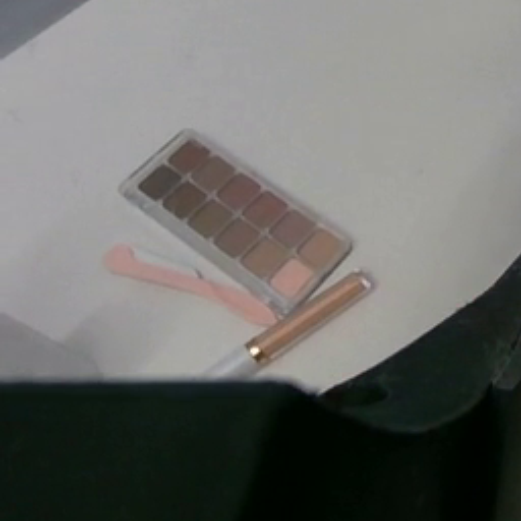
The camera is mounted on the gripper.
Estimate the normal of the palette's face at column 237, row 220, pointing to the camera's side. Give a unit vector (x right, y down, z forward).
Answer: [-0.35, -0.40, -0.85]
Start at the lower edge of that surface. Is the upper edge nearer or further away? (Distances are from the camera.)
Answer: further away
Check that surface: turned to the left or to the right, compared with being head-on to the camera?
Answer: left
